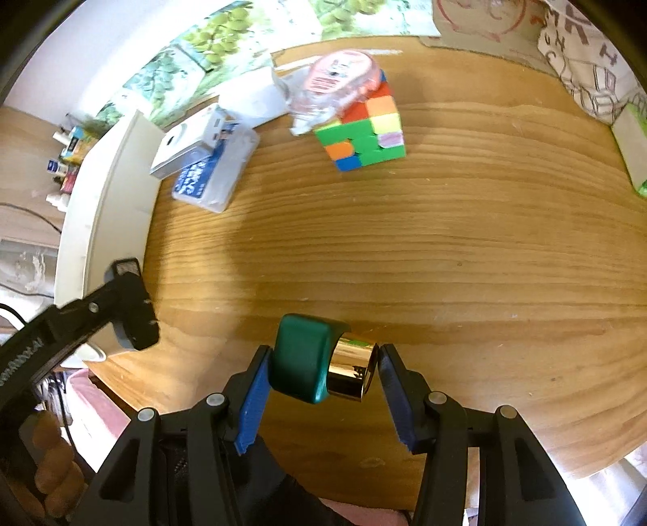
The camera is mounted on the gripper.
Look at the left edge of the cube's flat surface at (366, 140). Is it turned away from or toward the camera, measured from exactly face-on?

toward the camera

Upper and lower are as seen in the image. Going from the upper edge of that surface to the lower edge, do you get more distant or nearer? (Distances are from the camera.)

more distant

